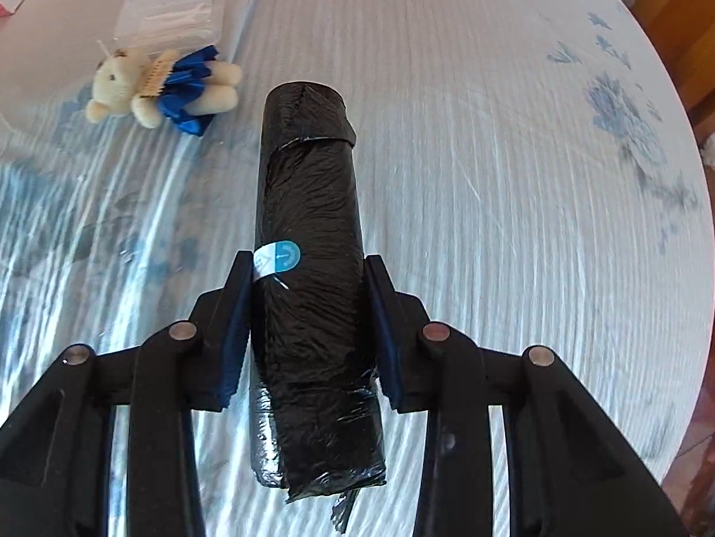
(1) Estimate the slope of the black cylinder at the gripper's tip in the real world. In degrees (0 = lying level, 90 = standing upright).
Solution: 12 degrees.
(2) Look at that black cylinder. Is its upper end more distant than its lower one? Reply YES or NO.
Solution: YES
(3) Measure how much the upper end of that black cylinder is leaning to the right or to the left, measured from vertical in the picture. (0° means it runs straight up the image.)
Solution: Left by 1 degree.
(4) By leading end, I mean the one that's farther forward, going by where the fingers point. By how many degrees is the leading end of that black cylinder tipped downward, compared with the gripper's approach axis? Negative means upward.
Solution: -42
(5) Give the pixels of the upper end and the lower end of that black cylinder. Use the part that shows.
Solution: (305, 82) and (315, 499)
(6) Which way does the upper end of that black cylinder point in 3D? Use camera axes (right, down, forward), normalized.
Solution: [-0.08, -0.95, 0.30]
